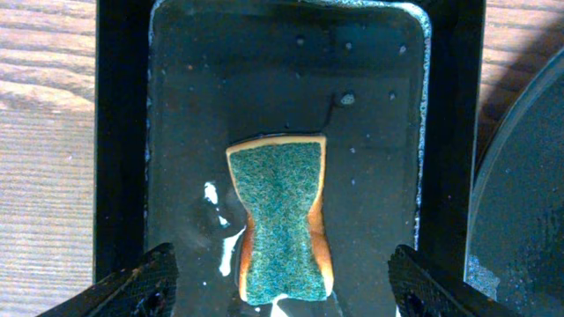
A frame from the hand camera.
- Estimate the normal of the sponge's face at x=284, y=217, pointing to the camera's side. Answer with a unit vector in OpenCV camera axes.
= x=-0.02, y=0.08, z=-1.00
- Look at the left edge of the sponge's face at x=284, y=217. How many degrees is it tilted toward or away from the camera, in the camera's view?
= away from the camera by 1 deg
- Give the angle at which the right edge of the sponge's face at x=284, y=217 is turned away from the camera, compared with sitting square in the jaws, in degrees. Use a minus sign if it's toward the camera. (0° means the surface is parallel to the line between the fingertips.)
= -1
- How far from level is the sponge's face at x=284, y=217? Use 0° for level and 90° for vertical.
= 2 deg
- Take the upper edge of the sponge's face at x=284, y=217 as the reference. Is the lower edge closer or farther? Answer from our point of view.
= farther
